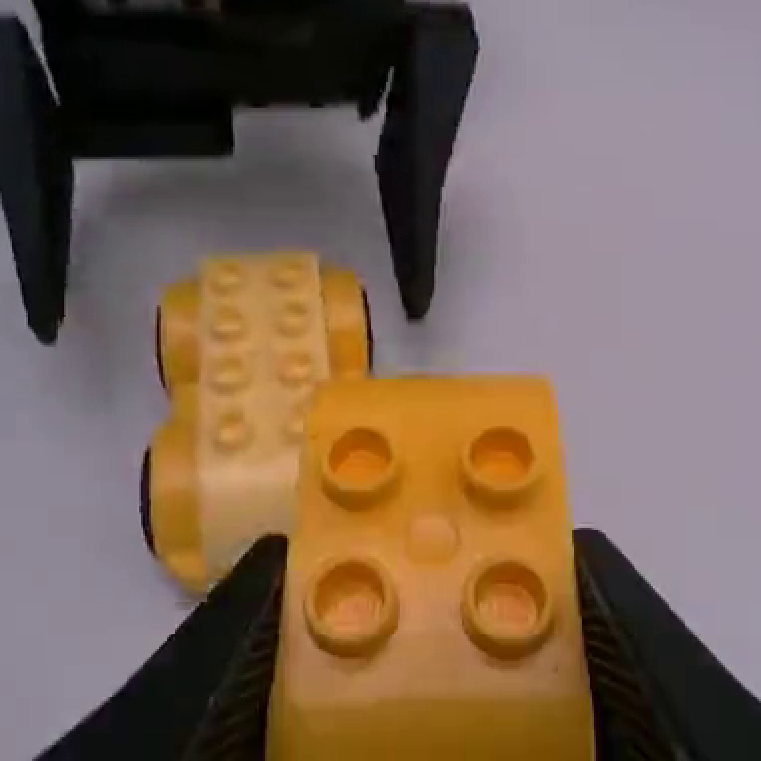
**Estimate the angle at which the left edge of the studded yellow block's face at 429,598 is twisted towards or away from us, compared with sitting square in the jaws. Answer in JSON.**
{"direction": "towards", "degrees": 2}

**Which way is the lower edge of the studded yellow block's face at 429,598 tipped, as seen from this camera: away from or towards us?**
Towards.

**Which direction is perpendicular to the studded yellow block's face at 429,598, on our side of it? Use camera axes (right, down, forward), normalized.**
x=-0.03, y=-0.53, z=-0.85

